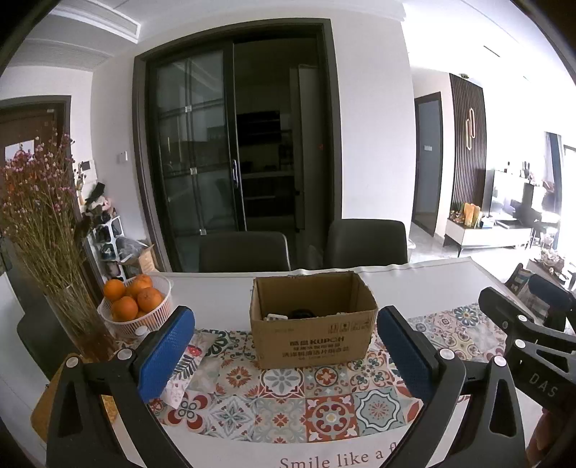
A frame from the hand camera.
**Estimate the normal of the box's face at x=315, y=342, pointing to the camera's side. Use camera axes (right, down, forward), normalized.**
x=0.05, y=0.37, z=-0.93

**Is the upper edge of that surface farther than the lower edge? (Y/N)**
N

